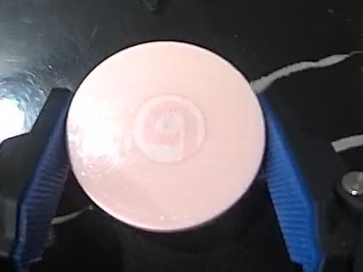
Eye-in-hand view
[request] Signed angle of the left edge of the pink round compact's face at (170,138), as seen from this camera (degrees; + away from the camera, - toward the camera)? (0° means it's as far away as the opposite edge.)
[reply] 0
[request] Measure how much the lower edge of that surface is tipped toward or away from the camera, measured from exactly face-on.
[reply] Toward by 14°
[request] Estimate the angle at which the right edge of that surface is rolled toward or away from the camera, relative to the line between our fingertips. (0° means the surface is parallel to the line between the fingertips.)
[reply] Toward by 1°
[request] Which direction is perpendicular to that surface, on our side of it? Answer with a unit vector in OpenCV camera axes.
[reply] [0.02, -0.25, -0.97]
